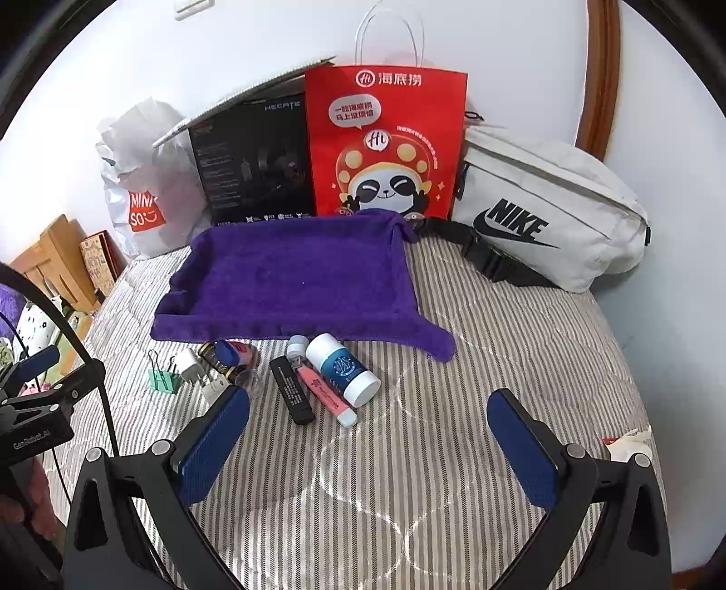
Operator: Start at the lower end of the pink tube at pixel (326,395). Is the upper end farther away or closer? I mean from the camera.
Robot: farther away
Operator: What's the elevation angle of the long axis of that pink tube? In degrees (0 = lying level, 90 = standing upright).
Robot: 0 deg
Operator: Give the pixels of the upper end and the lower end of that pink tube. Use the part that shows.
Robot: (299,365) and (354,424)
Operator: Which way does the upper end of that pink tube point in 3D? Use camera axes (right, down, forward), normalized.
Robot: [-0.68, -0.51, 0.53]
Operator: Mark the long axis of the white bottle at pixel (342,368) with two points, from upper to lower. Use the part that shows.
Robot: (313,339) and (371,397)
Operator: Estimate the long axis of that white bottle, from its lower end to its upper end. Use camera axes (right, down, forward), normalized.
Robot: [-0.68, -0.53, 0.51]
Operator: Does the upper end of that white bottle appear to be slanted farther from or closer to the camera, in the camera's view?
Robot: farther from the camera
